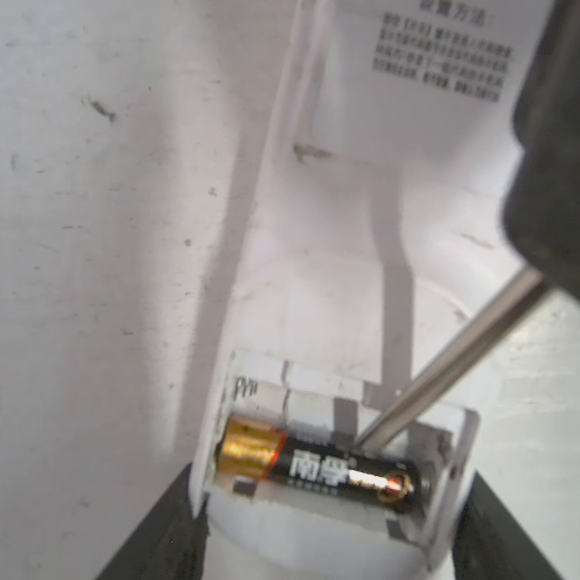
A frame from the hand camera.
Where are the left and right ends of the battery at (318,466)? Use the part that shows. (220,438) and (421,496)
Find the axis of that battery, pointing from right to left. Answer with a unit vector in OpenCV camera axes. [-0.96, -0.28, -0.04]
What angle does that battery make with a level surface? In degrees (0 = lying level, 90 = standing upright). 2°.
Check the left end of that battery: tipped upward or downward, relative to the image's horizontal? Up.
